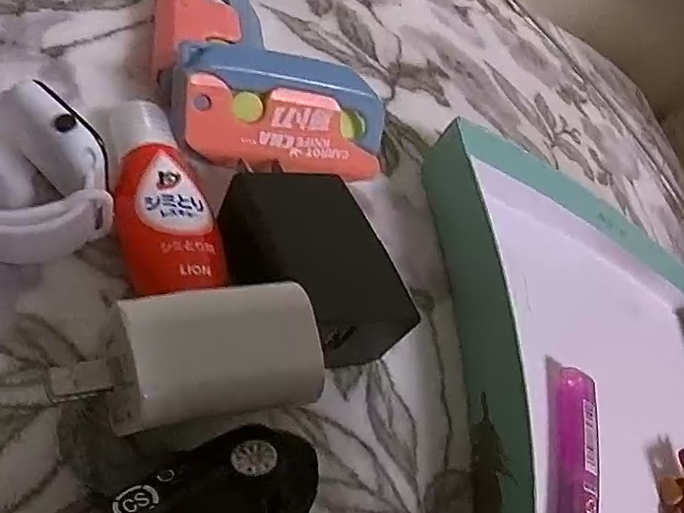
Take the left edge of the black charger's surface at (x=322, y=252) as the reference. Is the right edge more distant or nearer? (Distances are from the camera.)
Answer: more distant
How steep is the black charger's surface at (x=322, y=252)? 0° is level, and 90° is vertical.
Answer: 5 degrees
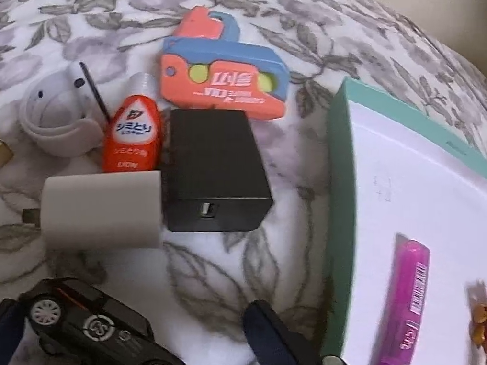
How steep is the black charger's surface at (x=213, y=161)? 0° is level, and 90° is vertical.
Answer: 5 degrees
